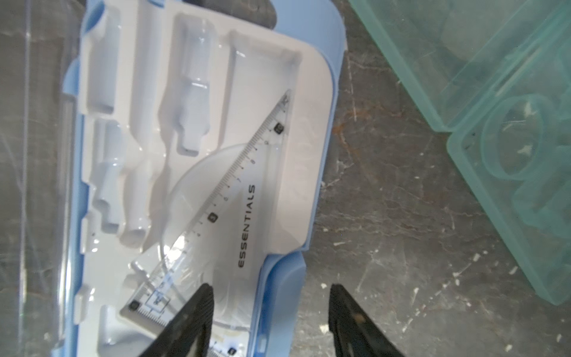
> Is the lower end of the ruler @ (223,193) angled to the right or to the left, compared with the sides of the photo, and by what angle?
35° to the left.
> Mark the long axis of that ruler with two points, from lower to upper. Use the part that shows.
(131,321) and (293,93)
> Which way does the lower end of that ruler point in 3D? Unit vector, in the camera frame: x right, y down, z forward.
(-0.62, 0.78, 0.06)
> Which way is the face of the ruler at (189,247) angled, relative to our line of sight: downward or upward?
Downward.
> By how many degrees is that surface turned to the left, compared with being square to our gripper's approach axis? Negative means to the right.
-4
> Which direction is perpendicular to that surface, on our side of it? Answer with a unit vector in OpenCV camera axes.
(0.11, 0.17, -0.98)
